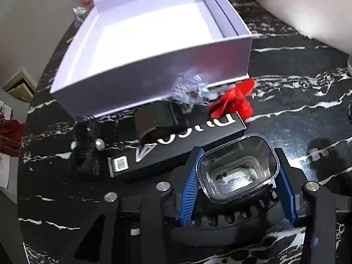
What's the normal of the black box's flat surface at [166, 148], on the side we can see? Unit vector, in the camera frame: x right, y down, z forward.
[-0.23, -0.39, -0.89]
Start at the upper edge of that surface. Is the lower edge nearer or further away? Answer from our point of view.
nearer
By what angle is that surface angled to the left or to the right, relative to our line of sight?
17 degrees left
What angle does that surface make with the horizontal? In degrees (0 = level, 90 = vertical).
2 degrees
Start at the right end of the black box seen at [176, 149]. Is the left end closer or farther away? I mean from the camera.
farther away
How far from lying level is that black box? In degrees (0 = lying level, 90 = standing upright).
3 degrees
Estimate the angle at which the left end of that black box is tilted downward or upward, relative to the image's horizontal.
24 degrees down
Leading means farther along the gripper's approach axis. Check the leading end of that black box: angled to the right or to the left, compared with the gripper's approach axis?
right
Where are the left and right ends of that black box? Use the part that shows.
[111, 176] and [242, 119]
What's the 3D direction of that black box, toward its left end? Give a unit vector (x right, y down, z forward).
[-0.91, 0.40, 0.10]
